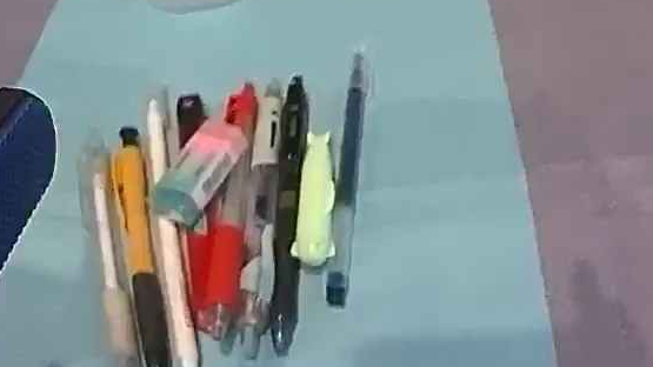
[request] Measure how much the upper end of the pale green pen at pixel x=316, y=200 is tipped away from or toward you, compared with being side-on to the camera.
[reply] Away from me by 39°.
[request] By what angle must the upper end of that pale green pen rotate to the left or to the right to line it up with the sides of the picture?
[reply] Turn it to the left by 4°.
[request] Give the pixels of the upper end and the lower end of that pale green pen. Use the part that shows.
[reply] x=321, y=132 and x=311, y=269
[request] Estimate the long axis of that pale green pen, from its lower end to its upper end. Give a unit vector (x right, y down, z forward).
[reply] (0.05, -0.77, 0.64)
